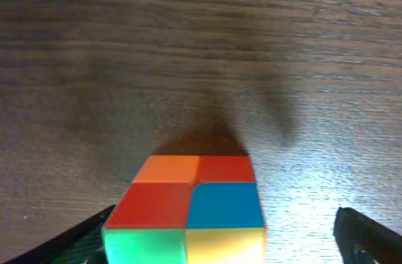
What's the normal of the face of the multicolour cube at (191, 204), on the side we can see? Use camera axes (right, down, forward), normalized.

x=-0.02, y=-0.94, z=-0.33

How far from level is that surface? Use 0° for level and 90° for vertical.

89 degrees.

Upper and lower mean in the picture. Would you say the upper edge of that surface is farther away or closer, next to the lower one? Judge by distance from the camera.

Farther away.

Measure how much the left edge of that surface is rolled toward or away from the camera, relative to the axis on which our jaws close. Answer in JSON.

{"direction": "toward", "degrees": 1}

